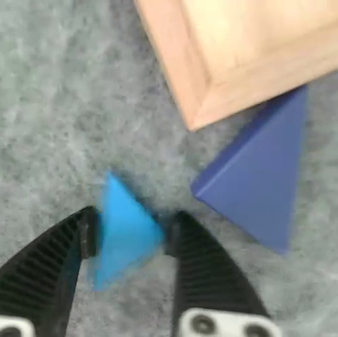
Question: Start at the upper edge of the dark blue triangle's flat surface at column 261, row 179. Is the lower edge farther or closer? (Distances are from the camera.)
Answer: farther

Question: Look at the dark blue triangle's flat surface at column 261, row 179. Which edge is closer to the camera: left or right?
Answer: the left edge

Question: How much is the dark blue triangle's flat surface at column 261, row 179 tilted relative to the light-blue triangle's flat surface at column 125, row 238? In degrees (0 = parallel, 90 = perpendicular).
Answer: 3°

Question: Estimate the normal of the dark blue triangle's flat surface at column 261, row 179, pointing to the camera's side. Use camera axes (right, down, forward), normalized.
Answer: (0.23, 0.45, -0.86)

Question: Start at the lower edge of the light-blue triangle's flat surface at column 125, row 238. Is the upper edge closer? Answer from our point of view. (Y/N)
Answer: Y

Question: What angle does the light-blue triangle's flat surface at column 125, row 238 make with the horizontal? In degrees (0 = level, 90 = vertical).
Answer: 3°

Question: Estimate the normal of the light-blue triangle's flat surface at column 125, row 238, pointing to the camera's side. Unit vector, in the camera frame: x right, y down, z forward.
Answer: (0.20, 0.40, -0.89)

